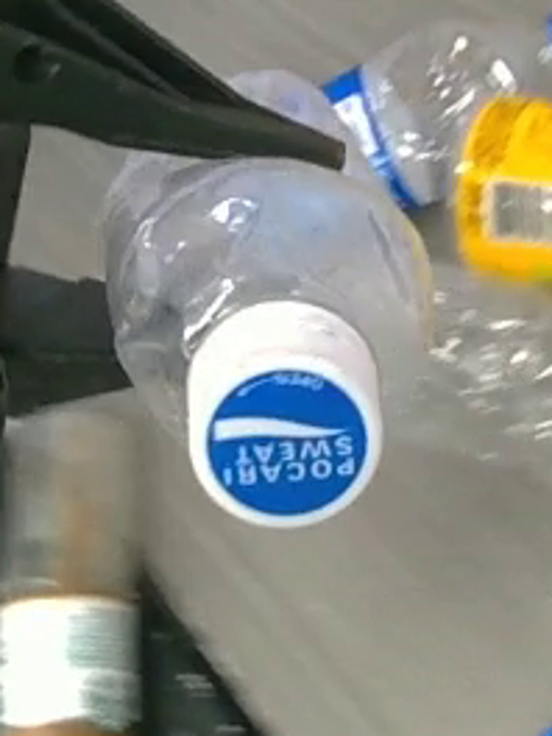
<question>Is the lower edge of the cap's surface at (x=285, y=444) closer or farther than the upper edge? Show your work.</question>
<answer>Normal (right, down, forward): [0.05, 0.38, -0.93]
Result: farther</answer>
